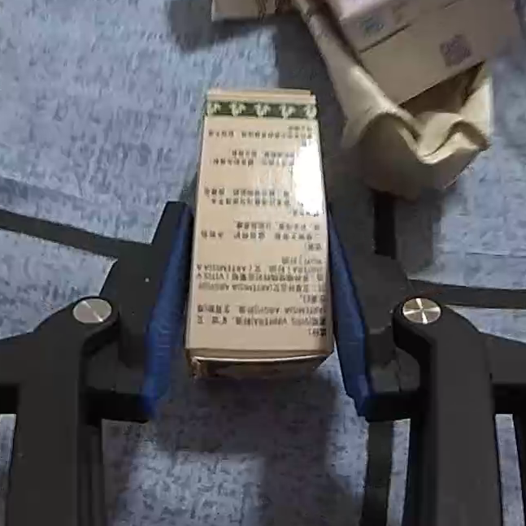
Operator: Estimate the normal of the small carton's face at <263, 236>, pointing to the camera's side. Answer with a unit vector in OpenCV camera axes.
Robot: (0.10, -0.38, -0.92)
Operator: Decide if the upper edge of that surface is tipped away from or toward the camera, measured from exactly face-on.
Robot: Away
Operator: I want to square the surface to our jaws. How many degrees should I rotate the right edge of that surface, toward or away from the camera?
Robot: Turn it 4 degrees toward the camera
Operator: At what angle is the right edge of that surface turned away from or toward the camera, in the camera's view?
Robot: 6 degrees away
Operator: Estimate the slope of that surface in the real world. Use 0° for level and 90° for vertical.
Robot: 1 degree
